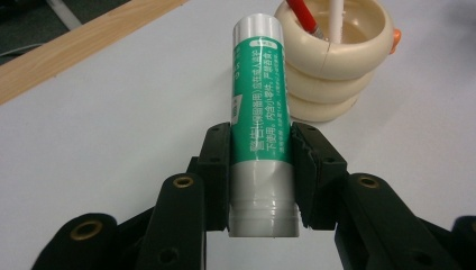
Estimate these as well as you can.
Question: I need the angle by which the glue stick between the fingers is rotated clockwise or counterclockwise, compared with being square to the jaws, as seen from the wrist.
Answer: 1 degree counterclockwise

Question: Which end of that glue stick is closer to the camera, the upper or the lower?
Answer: lower

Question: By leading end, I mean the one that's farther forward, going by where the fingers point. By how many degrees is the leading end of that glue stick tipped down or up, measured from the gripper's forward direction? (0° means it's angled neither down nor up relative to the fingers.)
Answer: 46 degrees up

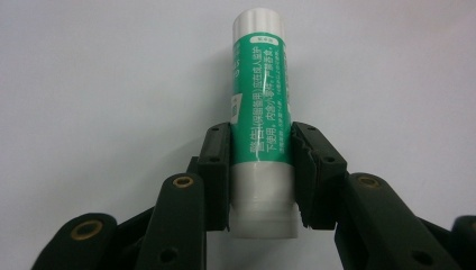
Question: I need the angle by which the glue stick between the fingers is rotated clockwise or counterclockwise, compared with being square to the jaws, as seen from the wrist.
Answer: 0 degrees

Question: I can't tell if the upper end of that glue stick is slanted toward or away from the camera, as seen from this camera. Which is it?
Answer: away

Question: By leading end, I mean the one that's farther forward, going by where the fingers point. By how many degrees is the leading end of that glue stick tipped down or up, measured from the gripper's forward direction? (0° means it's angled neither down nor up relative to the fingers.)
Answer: 56 degrees up

